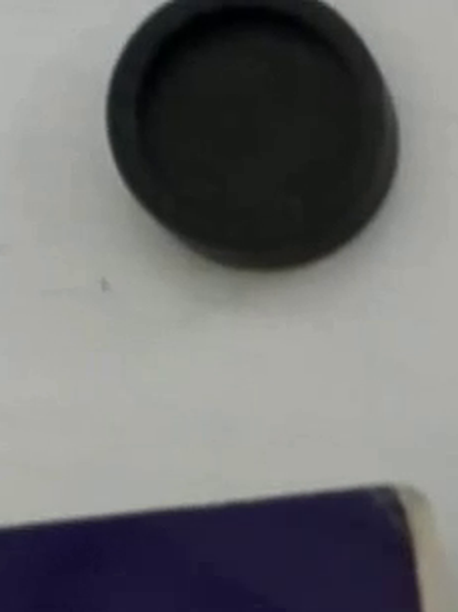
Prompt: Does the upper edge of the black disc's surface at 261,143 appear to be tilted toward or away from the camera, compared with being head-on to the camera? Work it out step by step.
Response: Normal (right, down, forward): (-0.25, -0.33, -0.91)
Result: away from the camera

